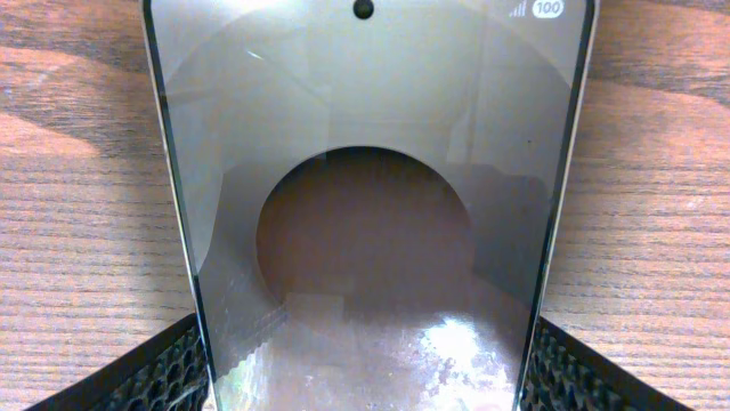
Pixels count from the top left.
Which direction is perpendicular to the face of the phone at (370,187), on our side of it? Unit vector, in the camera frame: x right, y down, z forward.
[-0.01, 0.37, -0.93]
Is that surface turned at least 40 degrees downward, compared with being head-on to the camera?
no
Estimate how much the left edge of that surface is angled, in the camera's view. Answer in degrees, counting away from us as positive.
0
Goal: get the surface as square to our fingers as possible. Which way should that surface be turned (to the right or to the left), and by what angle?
0 degrees
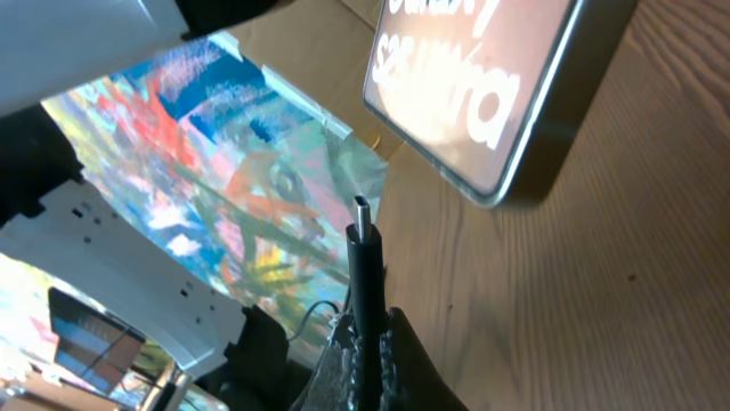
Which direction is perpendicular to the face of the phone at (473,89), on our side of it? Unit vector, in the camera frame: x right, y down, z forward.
[-0.94, -0.09, -0.33]
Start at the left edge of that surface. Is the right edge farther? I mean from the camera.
no
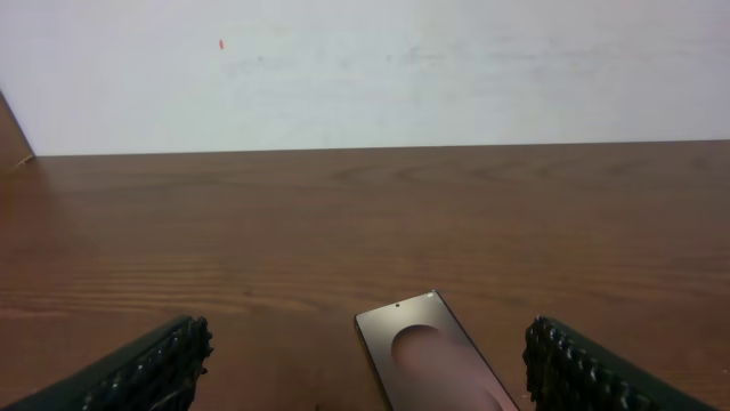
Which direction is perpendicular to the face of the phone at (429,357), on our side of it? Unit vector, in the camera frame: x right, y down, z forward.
[-0.06, -0.83, -0.55]
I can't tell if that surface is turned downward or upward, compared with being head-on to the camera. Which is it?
up
